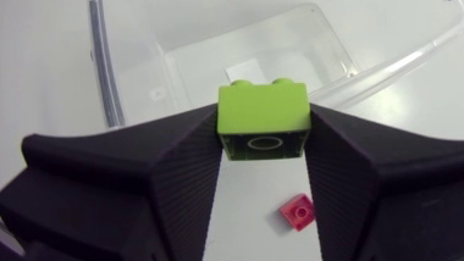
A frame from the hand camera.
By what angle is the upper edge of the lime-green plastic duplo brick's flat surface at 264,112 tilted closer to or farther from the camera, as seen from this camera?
14° farther from the camera

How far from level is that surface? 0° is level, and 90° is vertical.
7°

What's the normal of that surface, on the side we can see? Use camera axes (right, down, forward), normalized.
x=-0.13, y=-0.17, z=-0.98

